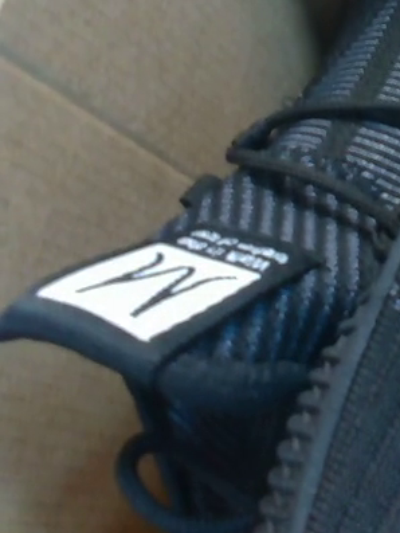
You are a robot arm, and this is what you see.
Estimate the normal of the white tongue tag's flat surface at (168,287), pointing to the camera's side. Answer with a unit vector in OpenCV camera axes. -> (-0.09, -0.79, -0.61)
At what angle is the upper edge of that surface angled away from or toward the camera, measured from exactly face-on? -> away from the camera by 51°
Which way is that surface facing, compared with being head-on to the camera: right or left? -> left
